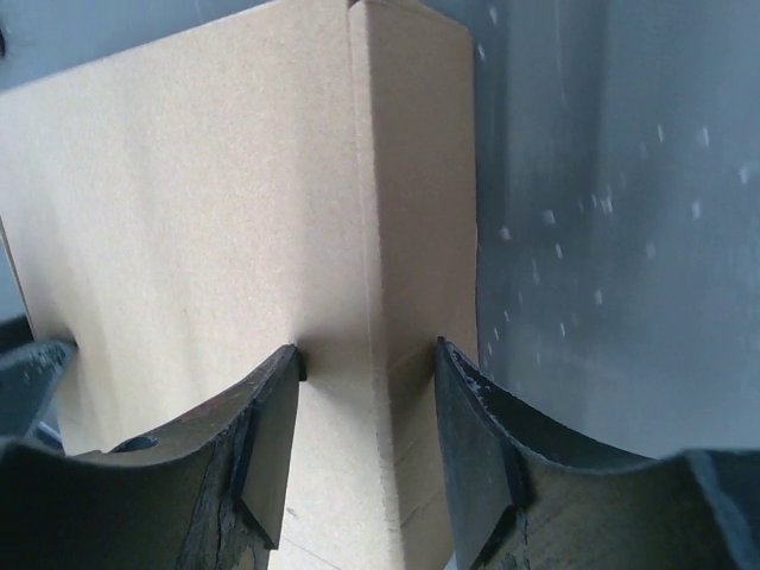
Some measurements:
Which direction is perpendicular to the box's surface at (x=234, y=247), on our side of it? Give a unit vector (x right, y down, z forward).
(-0.55, 0.27, -0.79)
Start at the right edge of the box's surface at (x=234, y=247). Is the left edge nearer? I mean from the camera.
No
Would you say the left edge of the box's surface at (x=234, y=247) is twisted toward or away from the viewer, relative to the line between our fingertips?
Away
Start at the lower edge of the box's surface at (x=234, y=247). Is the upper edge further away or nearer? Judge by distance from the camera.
Nearer
